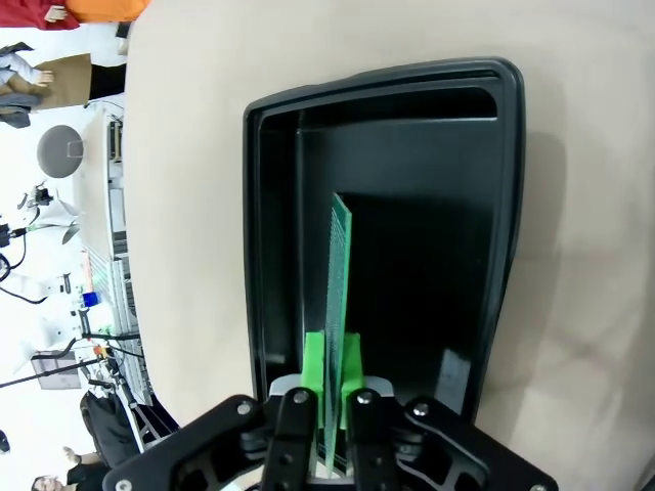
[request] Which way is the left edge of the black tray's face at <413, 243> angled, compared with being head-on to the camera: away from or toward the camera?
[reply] Away from the camera.
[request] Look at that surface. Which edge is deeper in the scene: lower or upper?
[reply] The lower edge.
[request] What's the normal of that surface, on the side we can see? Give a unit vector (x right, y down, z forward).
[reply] [-0.70, 0.13, -0.70]
